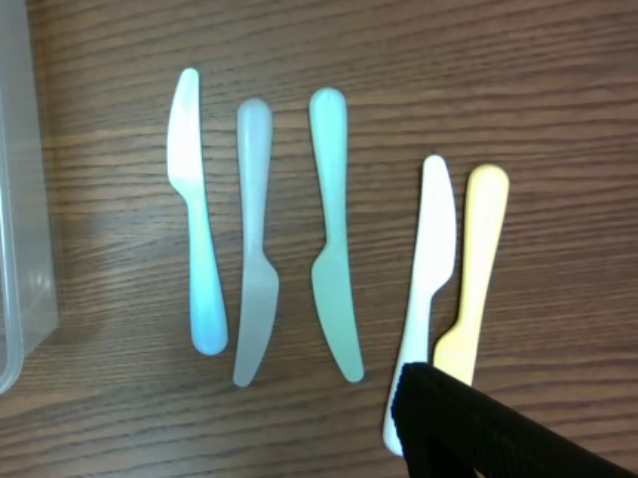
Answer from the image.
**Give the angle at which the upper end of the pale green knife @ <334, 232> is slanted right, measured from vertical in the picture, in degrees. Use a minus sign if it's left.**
-2

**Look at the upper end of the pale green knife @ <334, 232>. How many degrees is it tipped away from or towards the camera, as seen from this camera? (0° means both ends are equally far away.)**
Towards the camera by 1 degree

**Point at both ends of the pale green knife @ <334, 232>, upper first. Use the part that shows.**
<328, 88> and <338, 381>

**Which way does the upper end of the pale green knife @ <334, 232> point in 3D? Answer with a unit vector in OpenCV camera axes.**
x=-0.02, y=-1.00, z=-0.02

